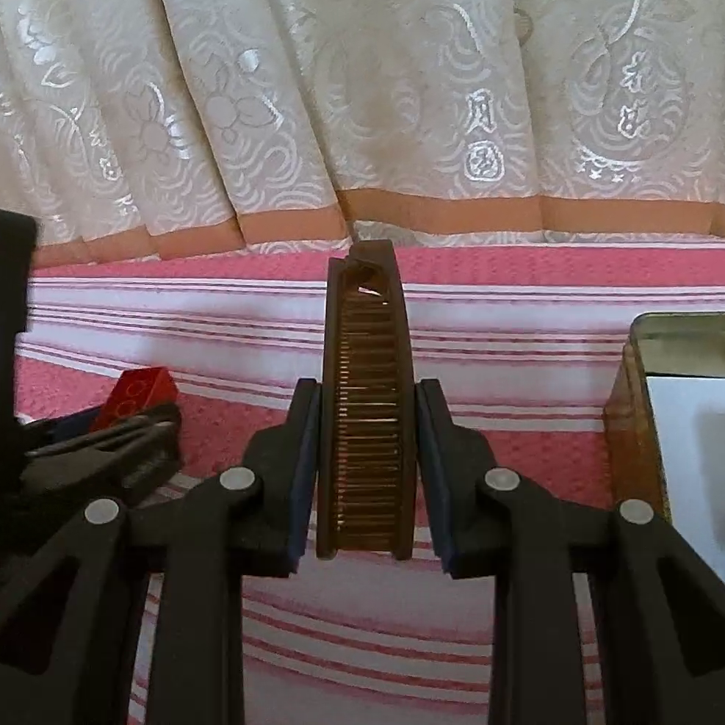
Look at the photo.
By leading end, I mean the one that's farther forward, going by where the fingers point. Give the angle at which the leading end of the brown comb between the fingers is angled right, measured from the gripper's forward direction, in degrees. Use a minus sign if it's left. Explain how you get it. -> Ends: upper (368,240); lower (365,560)
Axis, lower to upper (right, down, forward): [0.01, -0.88, 0.48]
Fingers: [0.00, -0.43, 0.90]
Result: 1
